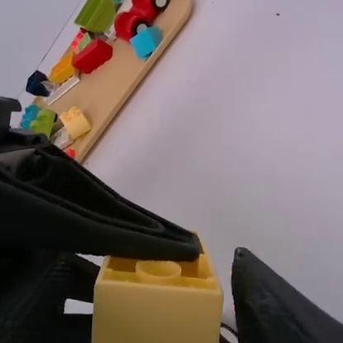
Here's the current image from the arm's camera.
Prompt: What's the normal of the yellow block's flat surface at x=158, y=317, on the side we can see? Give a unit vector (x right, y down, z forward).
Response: [-0.08, -0.08, -0.99]

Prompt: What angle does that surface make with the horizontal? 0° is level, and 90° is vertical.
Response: 38 degrees

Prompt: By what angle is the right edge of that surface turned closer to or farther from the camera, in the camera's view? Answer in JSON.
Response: {"direction": "closer", "degrees": 8}

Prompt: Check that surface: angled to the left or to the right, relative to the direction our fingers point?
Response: left

